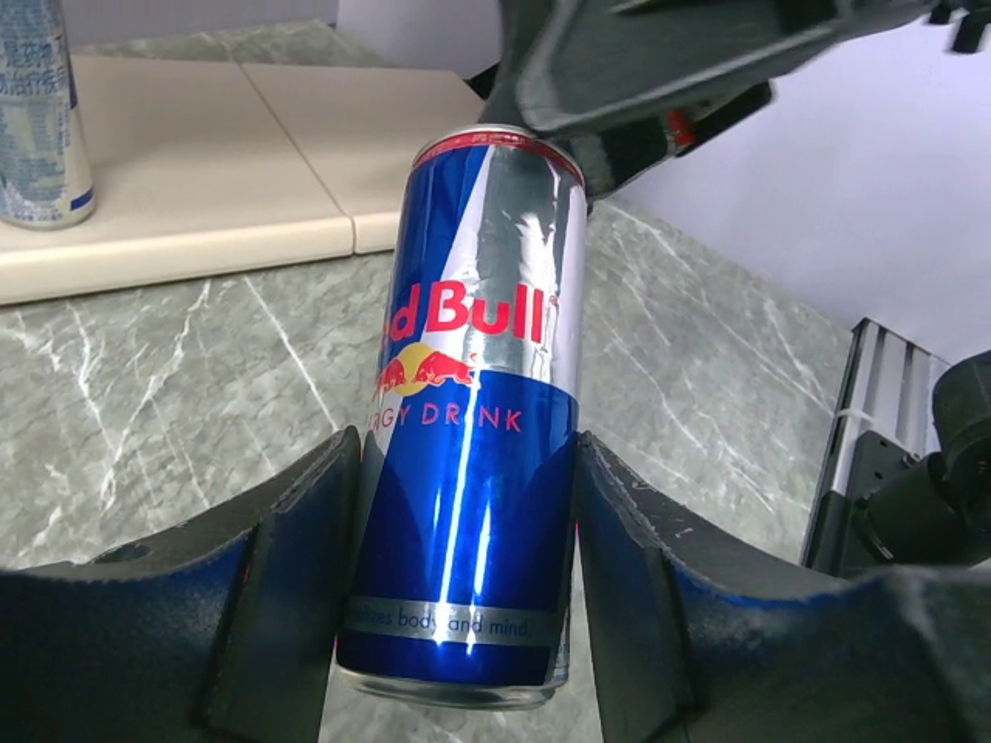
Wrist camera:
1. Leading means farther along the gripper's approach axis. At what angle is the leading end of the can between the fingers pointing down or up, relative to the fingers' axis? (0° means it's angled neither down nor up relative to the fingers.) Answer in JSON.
{"direction": "up", "degrees": 20}
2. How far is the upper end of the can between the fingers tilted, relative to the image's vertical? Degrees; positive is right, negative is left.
3
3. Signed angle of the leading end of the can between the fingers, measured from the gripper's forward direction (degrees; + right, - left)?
2
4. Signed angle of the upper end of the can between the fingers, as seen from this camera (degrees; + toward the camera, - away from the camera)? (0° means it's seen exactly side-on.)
-20
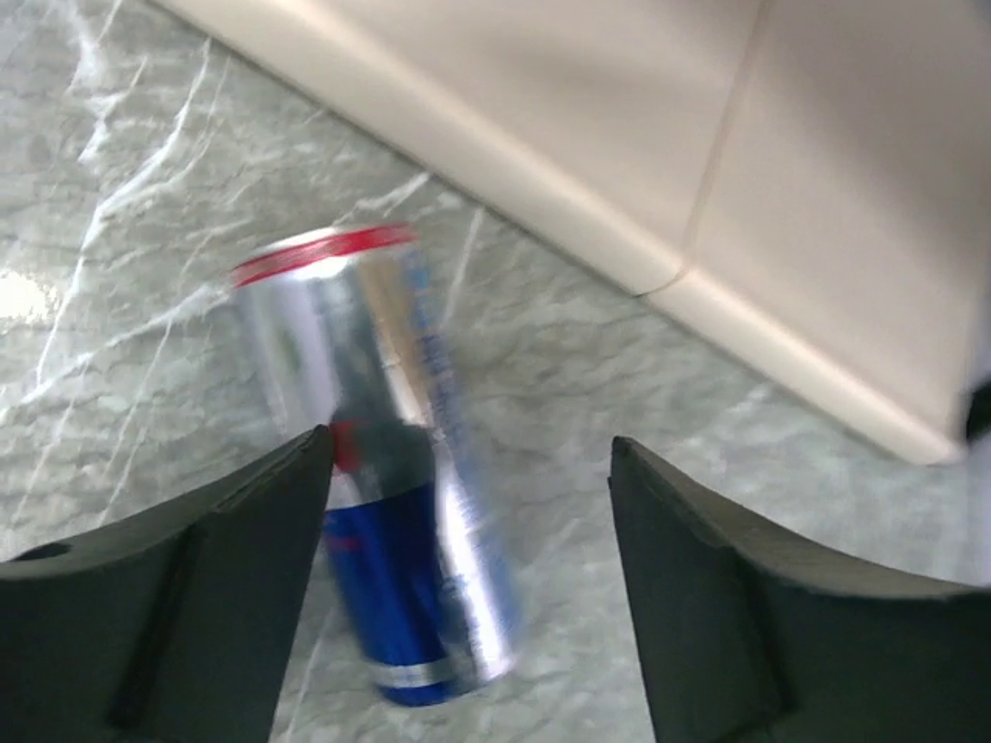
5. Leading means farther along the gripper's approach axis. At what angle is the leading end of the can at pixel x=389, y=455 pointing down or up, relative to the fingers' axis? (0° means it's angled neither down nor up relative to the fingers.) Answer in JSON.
{"direction": "up", "degrees": 46}
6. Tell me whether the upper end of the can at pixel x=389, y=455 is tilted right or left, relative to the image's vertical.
left
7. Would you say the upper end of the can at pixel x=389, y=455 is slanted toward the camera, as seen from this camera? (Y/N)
Y
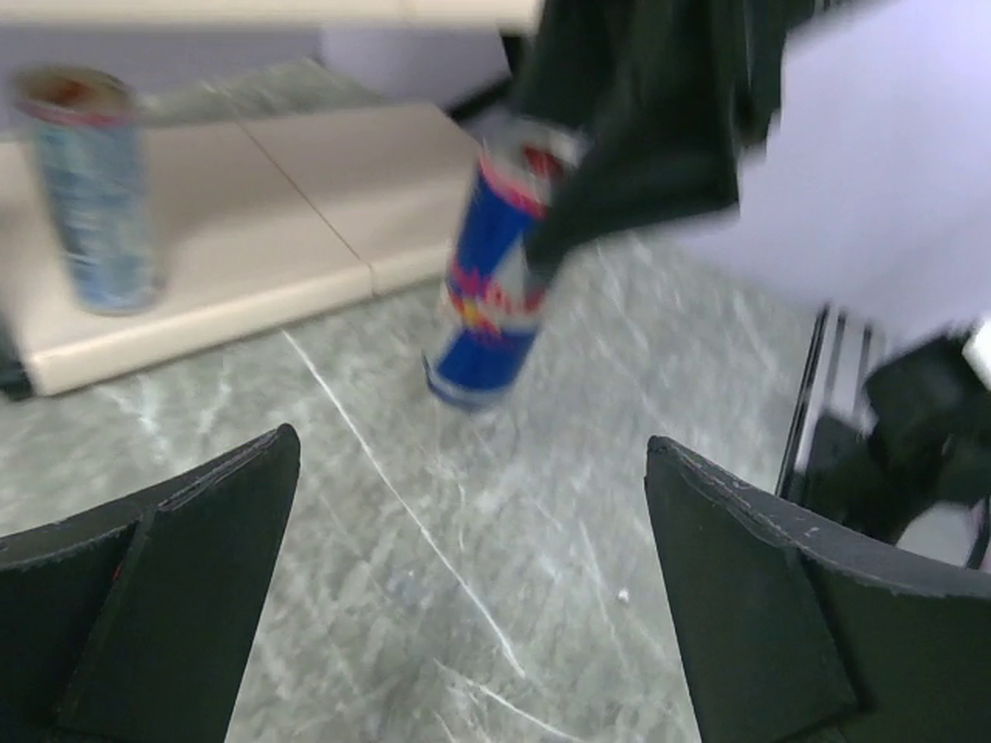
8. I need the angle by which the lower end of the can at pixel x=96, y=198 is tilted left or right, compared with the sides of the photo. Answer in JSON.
{"direction": "right", "degrees": 13}
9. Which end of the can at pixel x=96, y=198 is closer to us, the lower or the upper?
upper
